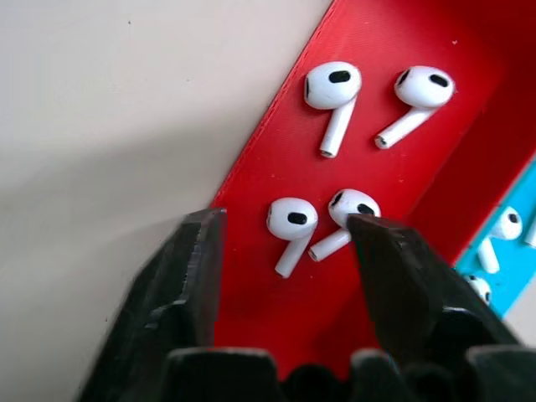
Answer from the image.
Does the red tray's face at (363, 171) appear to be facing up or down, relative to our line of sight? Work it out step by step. Normal (right, down, forward): [0.17, 0.23, -0.96]
Result: down
